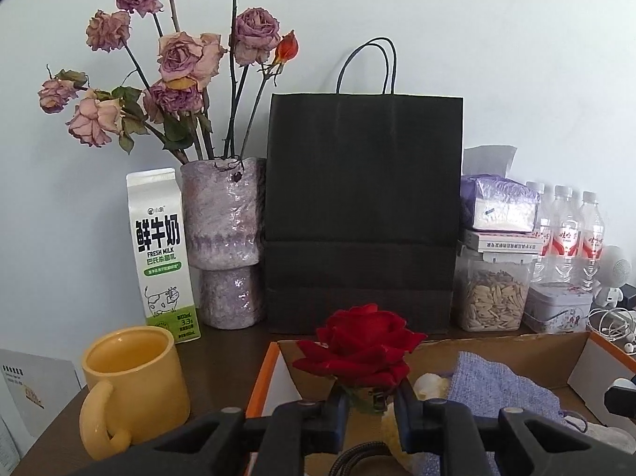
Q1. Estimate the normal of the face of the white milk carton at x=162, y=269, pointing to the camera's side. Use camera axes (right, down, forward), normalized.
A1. [0.55, 0.11, -0.83]

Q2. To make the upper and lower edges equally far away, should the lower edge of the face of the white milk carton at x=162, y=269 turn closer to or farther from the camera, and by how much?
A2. Turn it closer to the camera by 10°.

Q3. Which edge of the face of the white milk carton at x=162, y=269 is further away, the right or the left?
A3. The right edge.

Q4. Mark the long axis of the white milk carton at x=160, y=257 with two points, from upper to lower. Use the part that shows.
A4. x=153, y=169 and x=176, y=343

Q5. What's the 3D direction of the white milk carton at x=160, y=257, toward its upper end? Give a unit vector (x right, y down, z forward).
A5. [-0.05, -0.99, -0.14]

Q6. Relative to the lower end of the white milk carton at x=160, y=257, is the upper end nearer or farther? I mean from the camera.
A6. Nearer.

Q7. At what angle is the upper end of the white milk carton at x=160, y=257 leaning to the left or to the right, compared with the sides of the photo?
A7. To the left by 8°.

